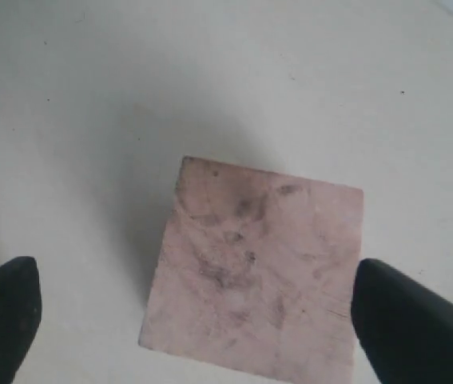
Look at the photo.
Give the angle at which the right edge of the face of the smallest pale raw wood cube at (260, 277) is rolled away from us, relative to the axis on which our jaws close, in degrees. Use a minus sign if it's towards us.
-3
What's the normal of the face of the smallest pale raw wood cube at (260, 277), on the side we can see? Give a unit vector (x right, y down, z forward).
(0.05, -0.26, -0.96)
